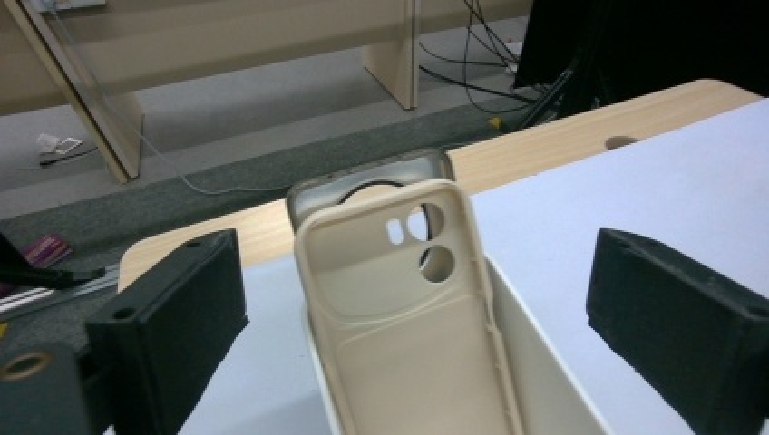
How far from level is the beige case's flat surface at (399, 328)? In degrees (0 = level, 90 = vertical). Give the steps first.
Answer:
Normal (right, down, forward): (0.22, 0.07, -0.97)
Up: (-0.04, -0.71, -0.70)
Result: 52 degrees
